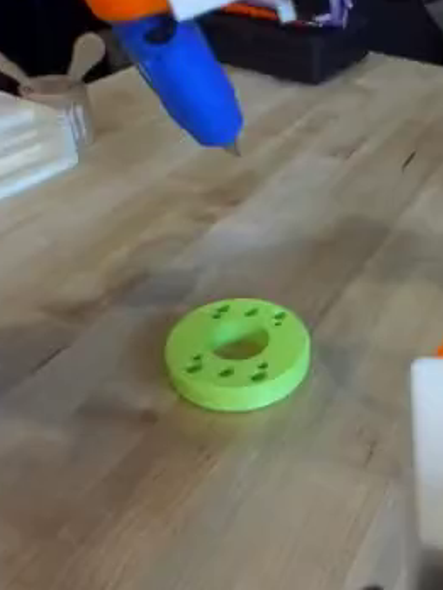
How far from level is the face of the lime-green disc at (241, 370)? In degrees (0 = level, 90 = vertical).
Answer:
3°
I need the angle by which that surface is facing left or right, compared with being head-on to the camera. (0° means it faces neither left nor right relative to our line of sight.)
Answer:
9° left
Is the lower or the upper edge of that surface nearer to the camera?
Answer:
Lower
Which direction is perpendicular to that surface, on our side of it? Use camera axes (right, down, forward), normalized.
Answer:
[-0.12, -0.79, -0.61]
